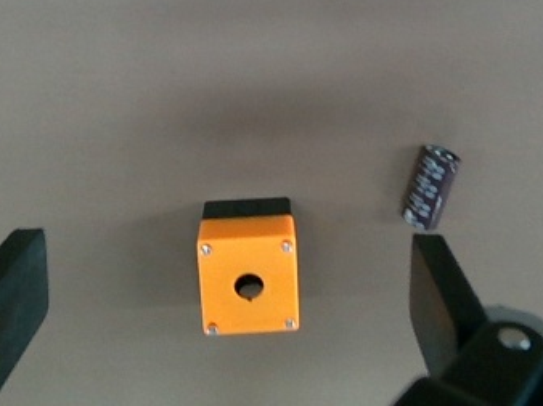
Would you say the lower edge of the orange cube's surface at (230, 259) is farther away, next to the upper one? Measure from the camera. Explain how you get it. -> Normal (right, down, forward): (0.03, 0.44, -0.90)
Result: Yep.
